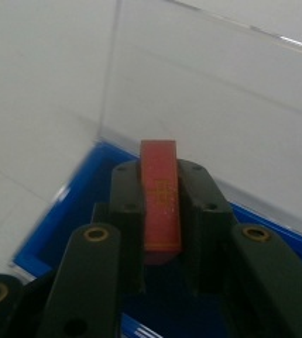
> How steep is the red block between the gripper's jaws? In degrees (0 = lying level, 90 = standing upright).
0°
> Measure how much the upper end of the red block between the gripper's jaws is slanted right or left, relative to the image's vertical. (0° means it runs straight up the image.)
5° left
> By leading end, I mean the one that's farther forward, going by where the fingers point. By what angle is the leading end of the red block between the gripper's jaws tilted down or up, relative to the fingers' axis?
44° up
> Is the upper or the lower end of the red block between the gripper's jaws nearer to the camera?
The lower end
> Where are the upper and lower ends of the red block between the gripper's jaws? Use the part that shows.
(156, 140) and (167, 263)
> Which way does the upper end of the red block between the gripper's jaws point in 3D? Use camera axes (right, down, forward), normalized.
[-0.07, -0.88, 0.47]
